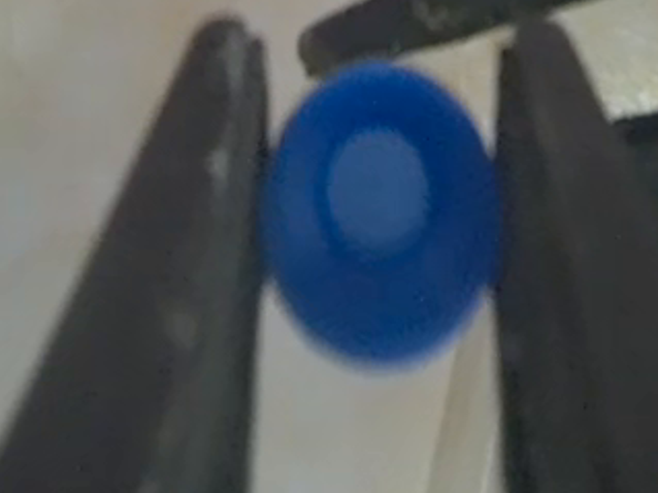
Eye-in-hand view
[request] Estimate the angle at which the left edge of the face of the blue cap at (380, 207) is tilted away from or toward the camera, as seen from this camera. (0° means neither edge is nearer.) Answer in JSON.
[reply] {"direction": "toward", "degrees": 8}
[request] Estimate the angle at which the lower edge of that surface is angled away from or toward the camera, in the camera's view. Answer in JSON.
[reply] {"direction": "away", "degrees": 1}
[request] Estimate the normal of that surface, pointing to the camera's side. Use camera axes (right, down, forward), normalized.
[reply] (0.10, 0.04, -0.99)
